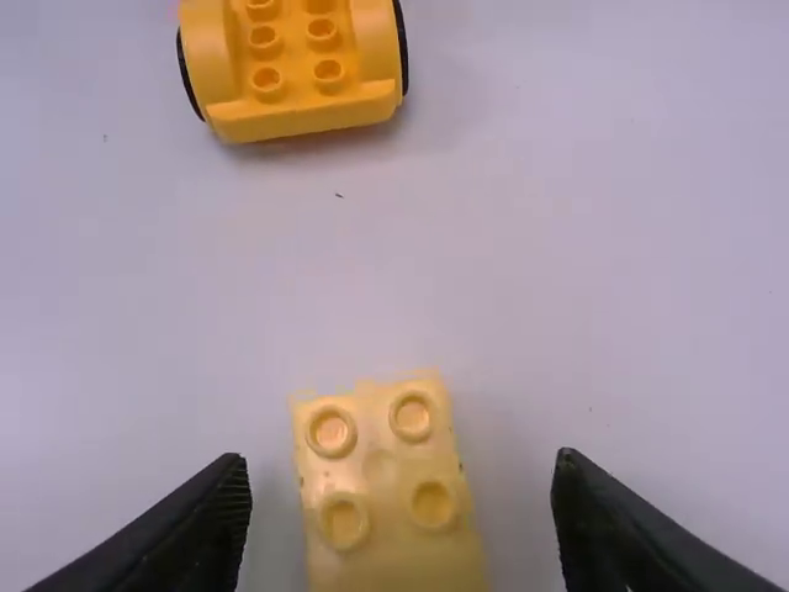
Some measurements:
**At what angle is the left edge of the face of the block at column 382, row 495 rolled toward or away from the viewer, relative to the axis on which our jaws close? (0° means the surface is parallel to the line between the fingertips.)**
2 degrees toward.

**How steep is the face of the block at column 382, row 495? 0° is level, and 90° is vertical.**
8 degrees.

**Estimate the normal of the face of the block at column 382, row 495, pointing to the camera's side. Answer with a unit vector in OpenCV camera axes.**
[0.02, -0.27, -0.96]

